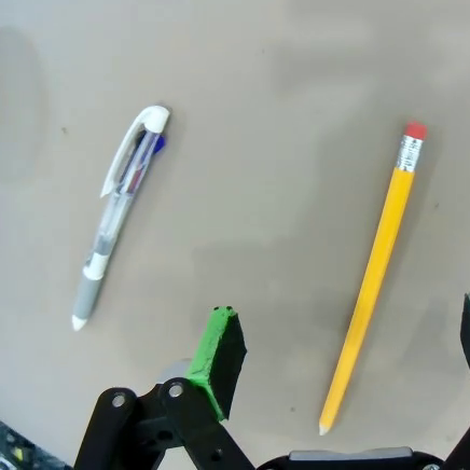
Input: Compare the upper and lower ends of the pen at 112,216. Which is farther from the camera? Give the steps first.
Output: Ends: lower 79,331; upper 159,105
Axis, upper to lower (right, down, forward): (-0.45, 0.74, 0.50)
Result: lower
